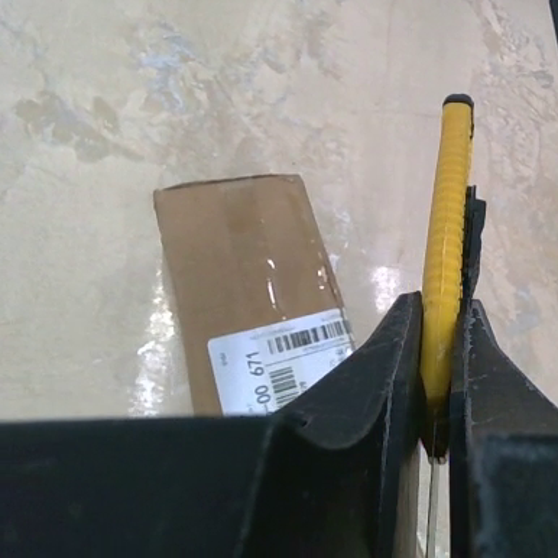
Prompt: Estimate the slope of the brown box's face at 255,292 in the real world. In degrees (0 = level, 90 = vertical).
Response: 2°

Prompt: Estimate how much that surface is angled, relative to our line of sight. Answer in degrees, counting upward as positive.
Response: 19

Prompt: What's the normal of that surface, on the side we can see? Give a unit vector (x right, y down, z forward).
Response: x=0.13, y=-0.35, z=-0.93

